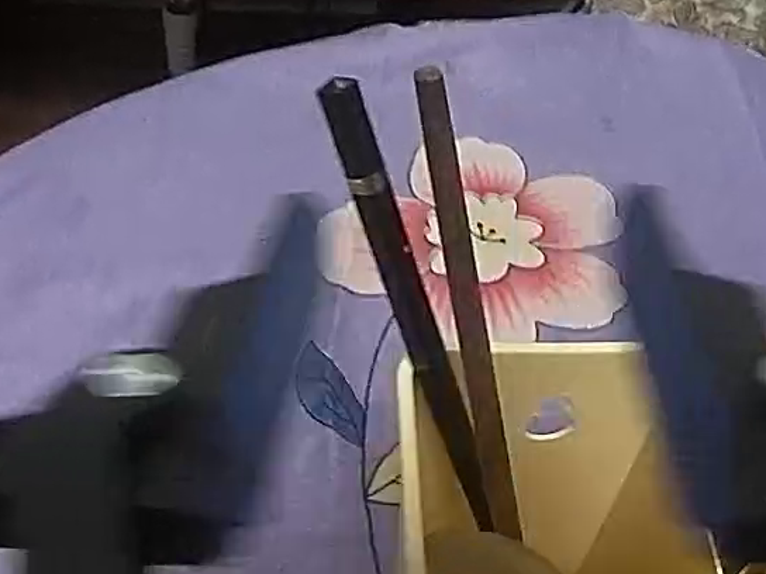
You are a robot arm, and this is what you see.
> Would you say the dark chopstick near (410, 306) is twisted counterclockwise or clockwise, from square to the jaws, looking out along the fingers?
counterclockwise
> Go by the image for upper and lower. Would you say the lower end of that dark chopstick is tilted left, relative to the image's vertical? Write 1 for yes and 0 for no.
0
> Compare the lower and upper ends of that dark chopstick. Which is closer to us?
upper
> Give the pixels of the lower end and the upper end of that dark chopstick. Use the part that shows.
(492, 530) and (335, 78)
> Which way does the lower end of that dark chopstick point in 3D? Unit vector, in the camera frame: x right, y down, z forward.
x=0.28, y=0.84, z=0.47
